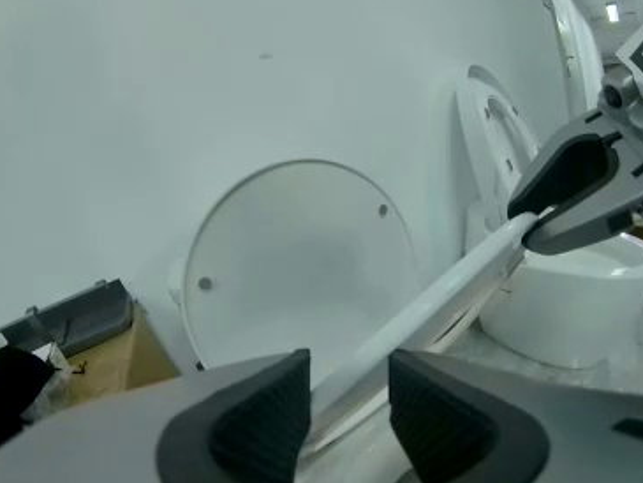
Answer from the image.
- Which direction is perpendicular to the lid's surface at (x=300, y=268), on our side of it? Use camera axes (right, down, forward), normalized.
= [0.46, 0.09, -0.89]
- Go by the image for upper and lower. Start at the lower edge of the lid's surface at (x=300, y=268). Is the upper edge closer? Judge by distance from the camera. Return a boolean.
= true
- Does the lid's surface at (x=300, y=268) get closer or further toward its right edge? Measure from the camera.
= further
